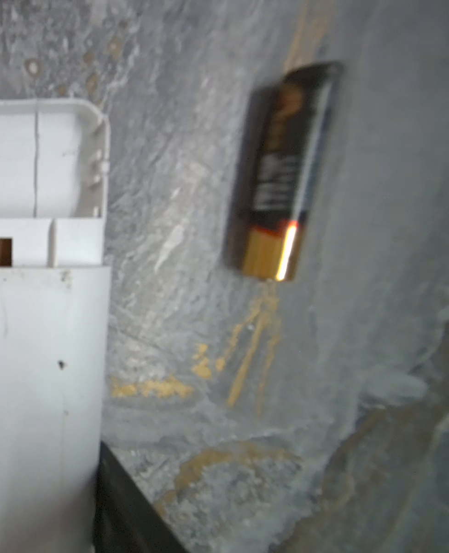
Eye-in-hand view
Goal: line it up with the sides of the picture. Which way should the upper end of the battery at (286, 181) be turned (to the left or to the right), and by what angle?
turn it left by 11°
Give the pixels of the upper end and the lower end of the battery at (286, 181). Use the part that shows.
(310, 65) and (267, 279)
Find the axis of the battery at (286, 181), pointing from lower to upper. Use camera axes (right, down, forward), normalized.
x=0.14, y=-0.98, z=-0.10
